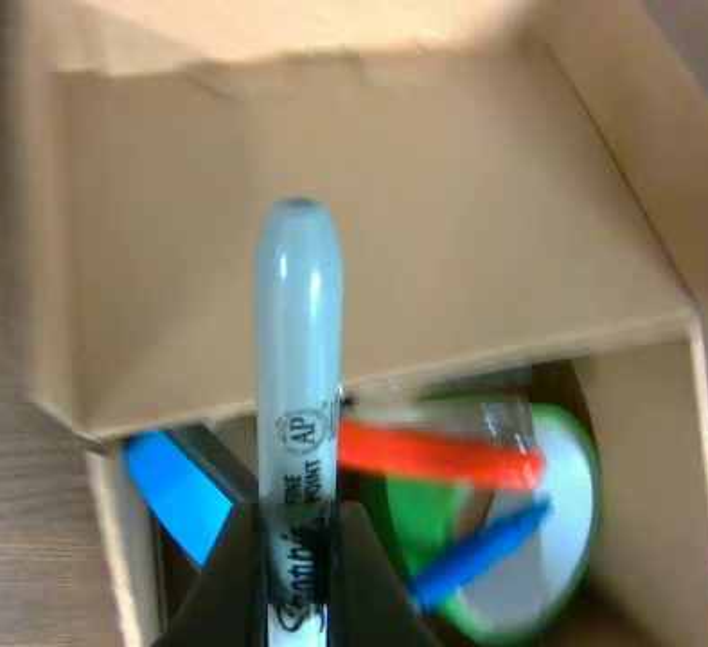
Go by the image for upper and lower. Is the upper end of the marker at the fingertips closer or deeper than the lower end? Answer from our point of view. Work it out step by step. Ends: upper (298, 198); lower (296, 646)
Axis, lower to upper (right, down, forward): (0.04, -0.94, -0.34)
Result: closer
